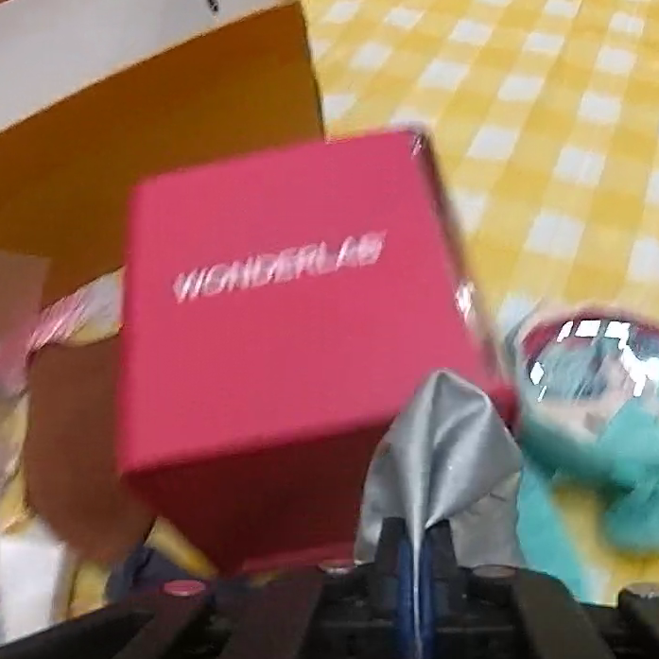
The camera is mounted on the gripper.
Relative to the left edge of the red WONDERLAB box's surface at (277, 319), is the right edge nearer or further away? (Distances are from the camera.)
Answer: nearer
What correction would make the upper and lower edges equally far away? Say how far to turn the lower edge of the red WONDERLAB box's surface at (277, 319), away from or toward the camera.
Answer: turn it 36° away from the camera
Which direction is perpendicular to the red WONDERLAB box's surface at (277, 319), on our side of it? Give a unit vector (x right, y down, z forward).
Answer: x=-0.15, y=-0.56, z=-0.81
